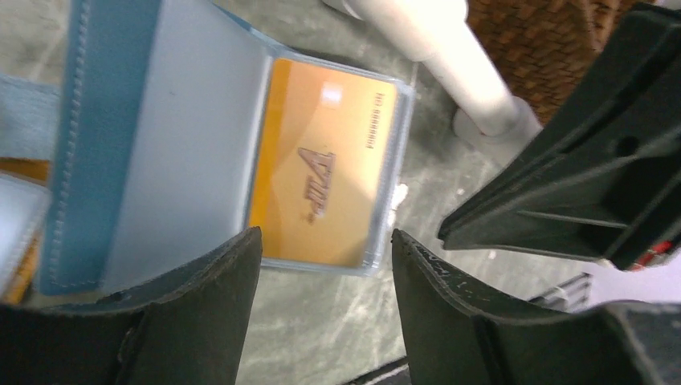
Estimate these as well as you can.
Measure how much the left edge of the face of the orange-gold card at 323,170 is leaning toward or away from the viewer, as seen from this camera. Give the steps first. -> Normal (right, down, forward): [0.12, 0.11, -0.99]
Result: Toward by 4°.
